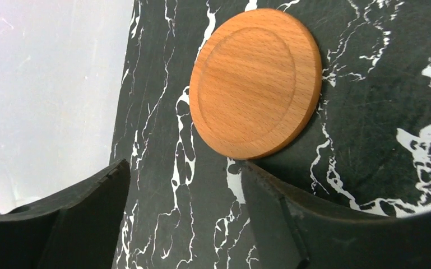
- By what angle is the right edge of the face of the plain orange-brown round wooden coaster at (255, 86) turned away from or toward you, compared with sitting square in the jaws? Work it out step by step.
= Normal (right, down, forward): [-0.64, -0.03, -0.77]
Line between the fingertips: [0.99, 0.00, 0.11]
Result: 46° toward me.
